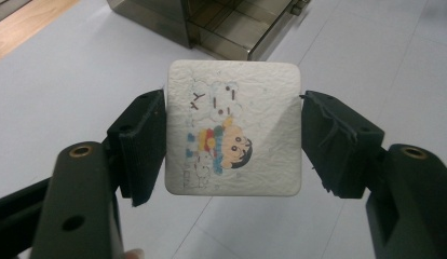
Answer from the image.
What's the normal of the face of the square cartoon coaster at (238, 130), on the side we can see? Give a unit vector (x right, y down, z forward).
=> (0.06, -0.13, -0.99)
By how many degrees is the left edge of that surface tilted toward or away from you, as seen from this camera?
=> 7 deg toward
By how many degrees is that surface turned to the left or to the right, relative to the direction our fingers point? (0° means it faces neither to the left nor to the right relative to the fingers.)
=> 2 deg right
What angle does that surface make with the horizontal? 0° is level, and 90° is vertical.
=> 20 deg
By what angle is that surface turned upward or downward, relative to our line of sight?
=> 8 deg up
